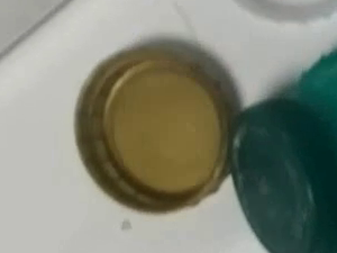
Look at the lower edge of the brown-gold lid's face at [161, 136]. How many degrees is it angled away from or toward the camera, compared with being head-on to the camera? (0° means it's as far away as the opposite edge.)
1° away.
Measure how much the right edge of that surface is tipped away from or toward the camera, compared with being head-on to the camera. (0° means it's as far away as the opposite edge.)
26° toward.
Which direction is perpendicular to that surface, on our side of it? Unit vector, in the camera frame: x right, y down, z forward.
(-0.43, 0.00, -0.90)
